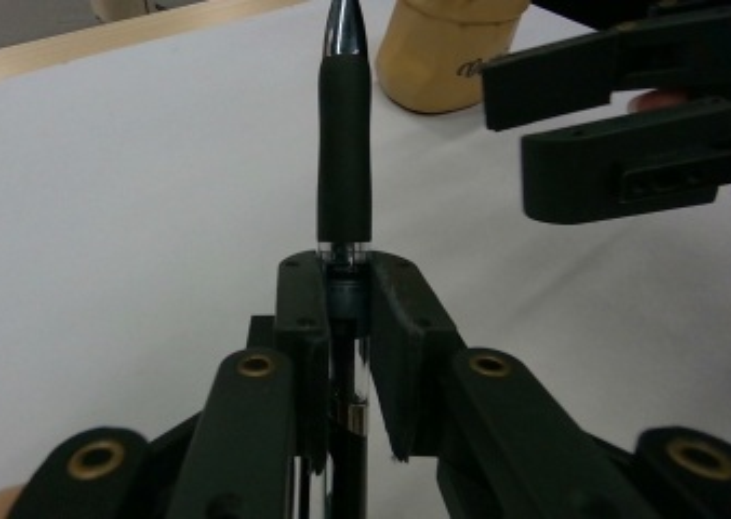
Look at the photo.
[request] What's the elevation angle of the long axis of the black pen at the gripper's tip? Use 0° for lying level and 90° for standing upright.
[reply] 42°
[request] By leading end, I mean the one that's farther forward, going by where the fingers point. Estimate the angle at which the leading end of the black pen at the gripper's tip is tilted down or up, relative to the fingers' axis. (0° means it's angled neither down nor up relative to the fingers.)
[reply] up by 74°
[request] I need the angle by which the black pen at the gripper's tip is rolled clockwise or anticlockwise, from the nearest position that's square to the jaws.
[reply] anticlockwise by 1°
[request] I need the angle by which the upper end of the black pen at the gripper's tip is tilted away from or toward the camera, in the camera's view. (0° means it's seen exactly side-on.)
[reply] toward by 2°
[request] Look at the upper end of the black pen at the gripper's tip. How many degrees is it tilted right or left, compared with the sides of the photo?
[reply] left by 1°
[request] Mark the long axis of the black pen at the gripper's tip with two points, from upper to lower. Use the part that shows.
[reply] (x=343, y=0) and (x=351, y=517)
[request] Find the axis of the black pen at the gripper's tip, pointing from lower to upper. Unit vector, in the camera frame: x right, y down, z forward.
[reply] (-0.01, -1.00, -0.03)
